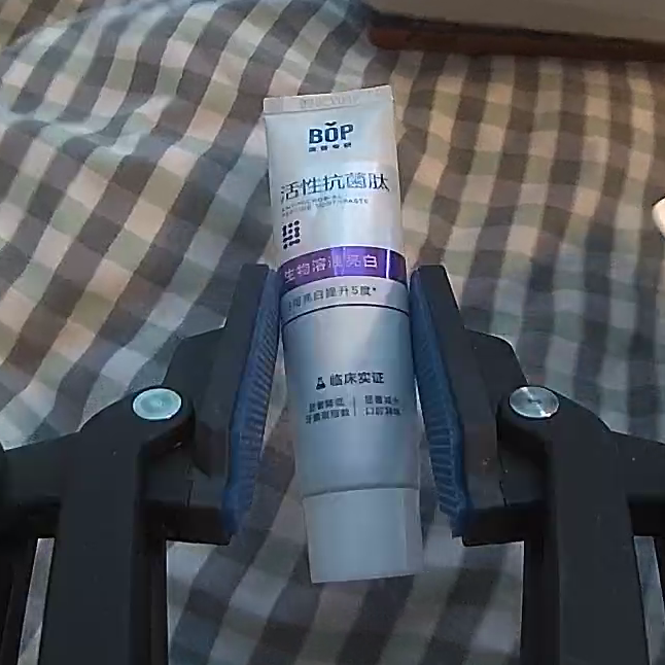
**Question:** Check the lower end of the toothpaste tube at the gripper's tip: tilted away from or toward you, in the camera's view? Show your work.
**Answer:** Ends: lower column 365, row 581; upper column 332, row 90
Axis, upper to lower (right, down, forward): [0.06, 0.98, -0.21]
Result: Toward me

